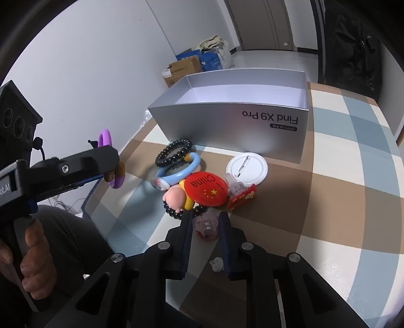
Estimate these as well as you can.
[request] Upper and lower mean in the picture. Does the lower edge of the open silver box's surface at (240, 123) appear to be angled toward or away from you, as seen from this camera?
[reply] Away.
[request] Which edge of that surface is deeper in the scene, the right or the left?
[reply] Left.
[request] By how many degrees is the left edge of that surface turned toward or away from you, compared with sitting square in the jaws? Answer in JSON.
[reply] {"direction": "away", "degrees": 27}
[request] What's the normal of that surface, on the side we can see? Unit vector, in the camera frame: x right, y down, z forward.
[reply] x=-0.46, y=0.76, z=-0.45
